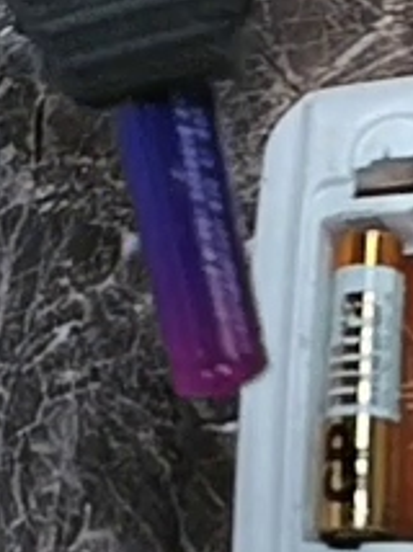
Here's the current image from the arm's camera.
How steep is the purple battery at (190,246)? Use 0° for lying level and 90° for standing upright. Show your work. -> Ends: upper (161,93); lower (225,397)
Axis, lower to upper (right, down, forward): (-0.22, -0.97, -0.11)
Up: (-0.46, -0.38, -0.80)
Result: 34°
